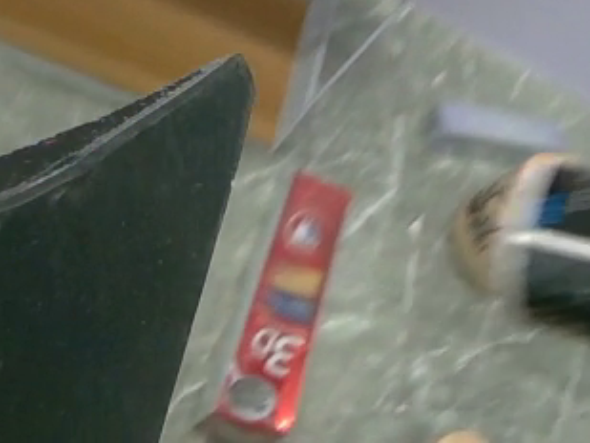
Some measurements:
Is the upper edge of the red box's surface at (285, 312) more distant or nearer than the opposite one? More distant
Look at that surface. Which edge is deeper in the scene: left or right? Right
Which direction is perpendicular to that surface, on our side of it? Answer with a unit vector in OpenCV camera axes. (0.42, -0.36, -0.83)
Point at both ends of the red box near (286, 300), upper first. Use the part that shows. (321, 177) and (247, 442)
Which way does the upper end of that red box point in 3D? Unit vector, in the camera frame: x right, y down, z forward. (0.23, -0.84, 0.49)
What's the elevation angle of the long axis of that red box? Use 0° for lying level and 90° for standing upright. 1°
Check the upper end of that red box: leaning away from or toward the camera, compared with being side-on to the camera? Away
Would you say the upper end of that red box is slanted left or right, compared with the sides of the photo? Right
